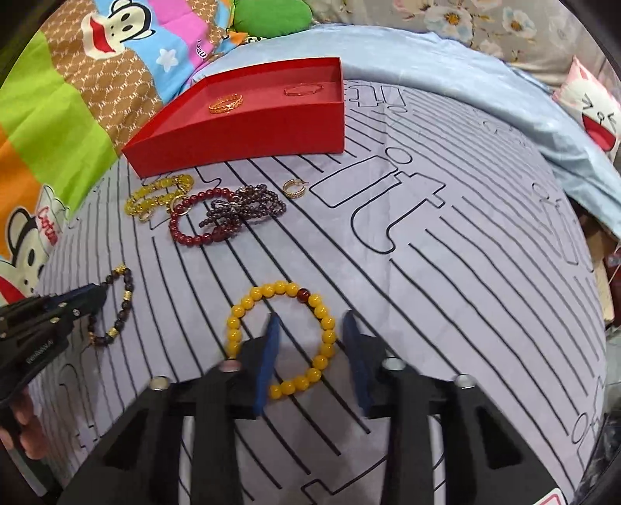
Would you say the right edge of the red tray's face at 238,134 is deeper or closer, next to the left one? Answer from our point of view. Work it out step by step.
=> Normal (right, down, forward): [-0.07, 0.86, -0.50]
Result: closer
